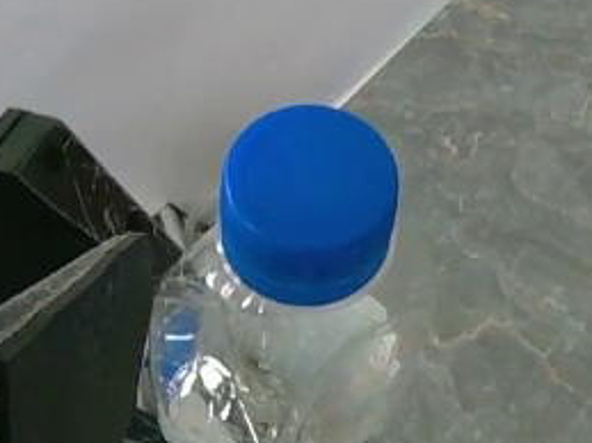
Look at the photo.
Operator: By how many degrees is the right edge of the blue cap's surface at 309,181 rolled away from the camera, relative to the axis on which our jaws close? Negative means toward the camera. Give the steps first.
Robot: Normal (right, down, forward): x=0.00, y=-0.38, z=-0.93
Line between the fingertips: x=0.99, y=0.00, z=-0.13
Result: 7
